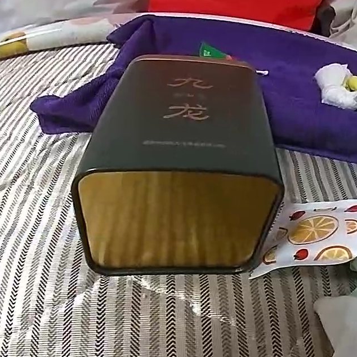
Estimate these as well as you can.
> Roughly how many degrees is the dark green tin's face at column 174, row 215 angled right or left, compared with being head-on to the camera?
Left by 1°.
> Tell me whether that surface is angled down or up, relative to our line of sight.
Down.
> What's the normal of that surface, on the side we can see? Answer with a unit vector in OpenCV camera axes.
x=-0.02, y=0.64, z=-0.77
